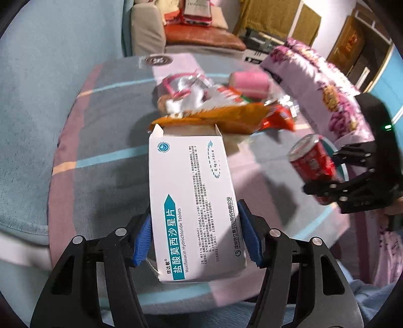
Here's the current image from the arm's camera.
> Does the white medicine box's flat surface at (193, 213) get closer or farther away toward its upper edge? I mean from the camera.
Farther away.
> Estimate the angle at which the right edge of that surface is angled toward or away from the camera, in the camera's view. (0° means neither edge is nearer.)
5 degrees away.
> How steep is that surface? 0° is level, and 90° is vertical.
4 degrees.
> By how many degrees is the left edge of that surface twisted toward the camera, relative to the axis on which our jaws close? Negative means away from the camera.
5
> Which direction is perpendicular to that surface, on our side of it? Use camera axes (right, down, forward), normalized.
(0.13, -0.45, -0.88)
